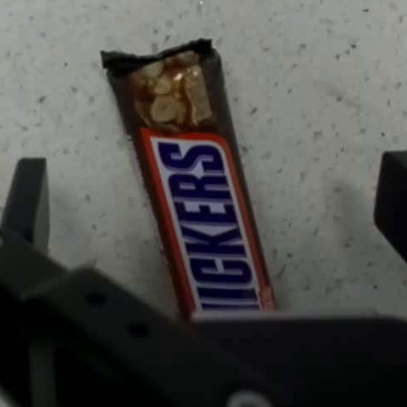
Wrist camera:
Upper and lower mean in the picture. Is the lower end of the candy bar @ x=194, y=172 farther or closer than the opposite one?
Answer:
Farther.
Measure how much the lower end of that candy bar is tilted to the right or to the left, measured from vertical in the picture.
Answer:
To the right by 15°.
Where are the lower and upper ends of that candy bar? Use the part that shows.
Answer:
x=232, y=318 and x=158, y=36
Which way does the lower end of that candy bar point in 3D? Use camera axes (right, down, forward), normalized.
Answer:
x=0.23, y=0.92, z=0.32
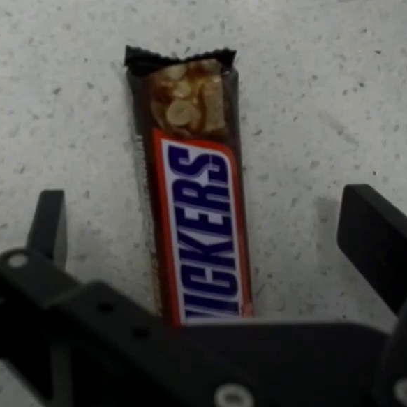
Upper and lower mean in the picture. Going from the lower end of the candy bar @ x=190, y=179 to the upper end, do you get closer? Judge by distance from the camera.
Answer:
Yes.
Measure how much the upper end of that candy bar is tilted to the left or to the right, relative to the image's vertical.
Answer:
To the left by 6°.
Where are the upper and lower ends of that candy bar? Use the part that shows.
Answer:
x=176, y=40 and x=205, y=324
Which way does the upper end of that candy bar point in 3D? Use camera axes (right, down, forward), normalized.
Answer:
x=-0.08, y=-0.96, z=-0.26
